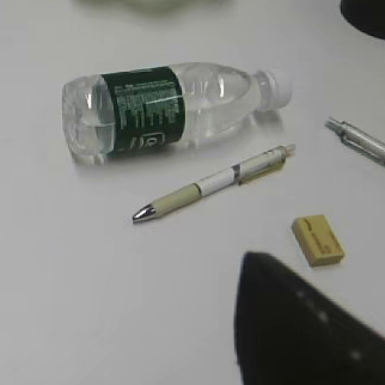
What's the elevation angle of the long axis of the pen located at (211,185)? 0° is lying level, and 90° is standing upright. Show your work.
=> Ends: left (131,218); right (295,150)
Axis, right to left (right, down, forward): (-0.79, 0.35, -0.50)
Up: (0.20, -0.59, -0.78)
Result: 2 degrees.
